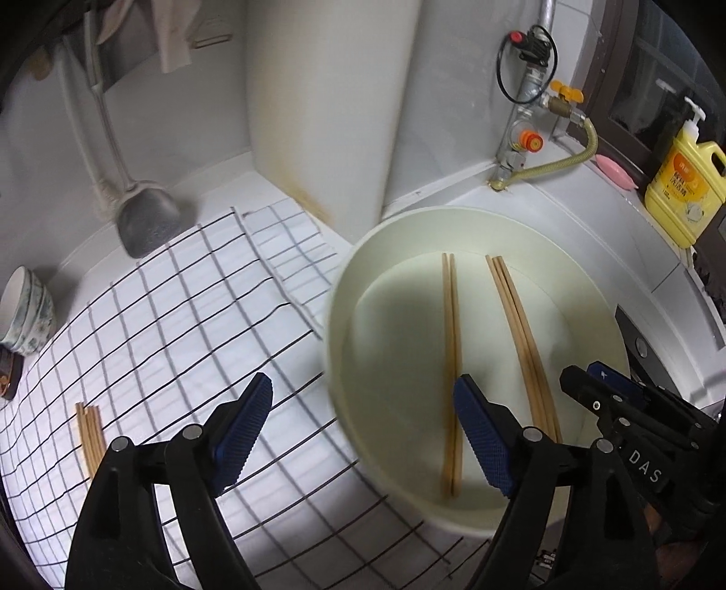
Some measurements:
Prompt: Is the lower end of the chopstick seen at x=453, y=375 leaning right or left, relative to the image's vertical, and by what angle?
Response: 0°.

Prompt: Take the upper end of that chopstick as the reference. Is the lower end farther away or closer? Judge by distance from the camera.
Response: Closer.

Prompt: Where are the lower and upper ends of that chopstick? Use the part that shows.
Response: x=447, y=497 and x=446, y=252

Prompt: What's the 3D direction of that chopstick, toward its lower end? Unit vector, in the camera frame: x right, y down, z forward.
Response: (-0.11, 0.83, -0.55)

